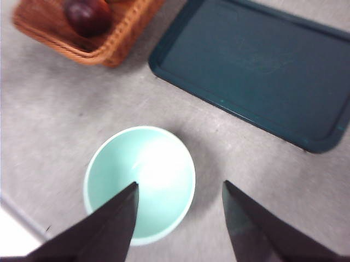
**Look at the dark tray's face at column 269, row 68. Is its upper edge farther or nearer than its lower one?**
Farther.

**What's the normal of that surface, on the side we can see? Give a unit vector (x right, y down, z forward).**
(-0.22, -0.31, -0.93)

